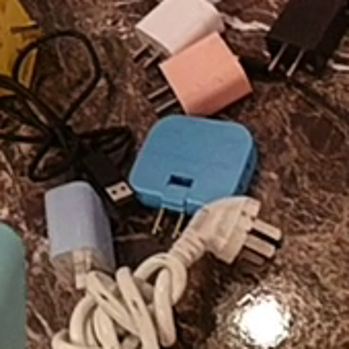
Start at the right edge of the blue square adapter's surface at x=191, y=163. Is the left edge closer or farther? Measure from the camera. Farther.
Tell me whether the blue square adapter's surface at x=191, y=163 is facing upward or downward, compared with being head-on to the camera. Up.
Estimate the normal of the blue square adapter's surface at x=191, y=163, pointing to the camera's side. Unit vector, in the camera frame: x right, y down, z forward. [-0.31, -0.50, -0.81]
